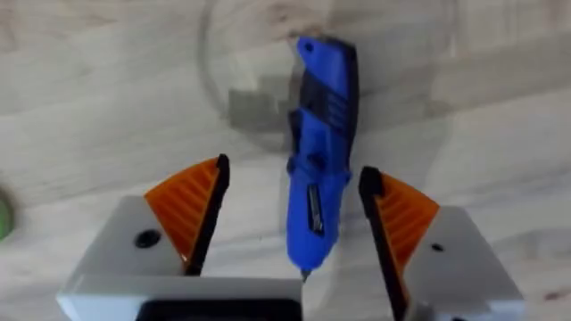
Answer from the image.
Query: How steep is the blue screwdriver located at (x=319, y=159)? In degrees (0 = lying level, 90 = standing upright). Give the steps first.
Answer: Ends: lower (x=303, y=280); upper (x=336, y=38)
Axis, upper to lower (right, down, forward): (-0.09, 0.93, 0.36)
Up: (-0.04, 0.42, -0.91)
Result: 4 degrees
